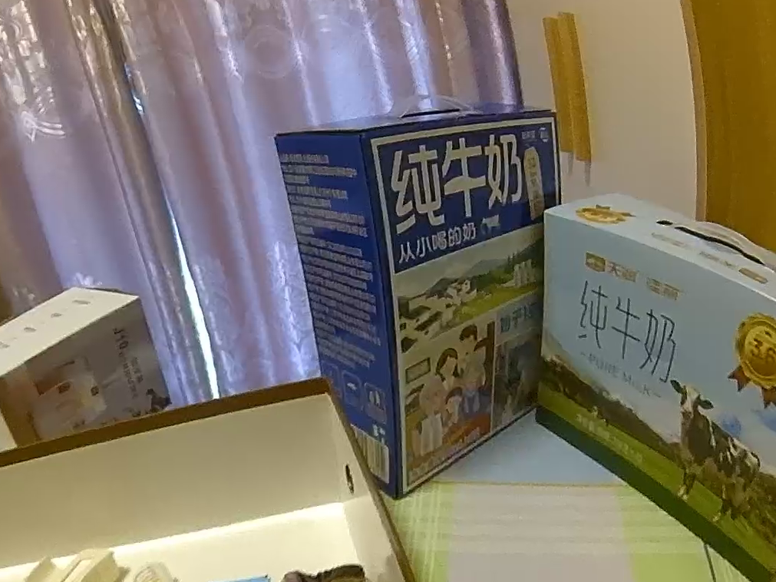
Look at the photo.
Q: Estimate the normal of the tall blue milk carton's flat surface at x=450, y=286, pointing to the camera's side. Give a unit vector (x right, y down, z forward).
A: (0.68, 0.23, -0.70)
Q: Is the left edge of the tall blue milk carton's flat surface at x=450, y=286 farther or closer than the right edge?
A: closer
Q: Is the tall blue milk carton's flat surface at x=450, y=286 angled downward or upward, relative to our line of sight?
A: downward
